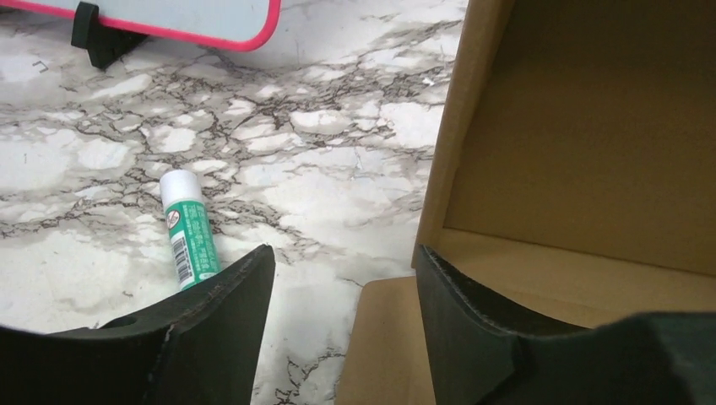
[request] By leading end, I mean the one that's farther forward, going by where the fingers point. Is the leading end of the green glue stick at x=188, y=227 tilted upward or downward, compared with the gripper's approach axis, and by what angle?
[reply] up by 11 degrees
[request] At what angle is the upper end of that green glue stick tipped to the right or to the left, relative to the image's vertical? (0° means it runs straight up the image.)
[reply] left by 14 degrees
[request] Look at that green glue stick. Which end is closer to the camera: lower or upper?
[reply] lower
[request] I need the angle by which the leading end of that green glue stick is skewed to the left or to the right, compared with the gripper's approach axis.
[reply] left by 25 degrees
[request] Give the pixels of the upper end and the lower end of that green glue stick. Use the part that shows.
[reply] x=174, y=170 and x=203, y=284
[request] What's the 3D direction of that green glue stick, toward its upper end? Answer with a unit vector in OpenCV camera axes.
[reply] (-0.41, -0.79, 0.45)
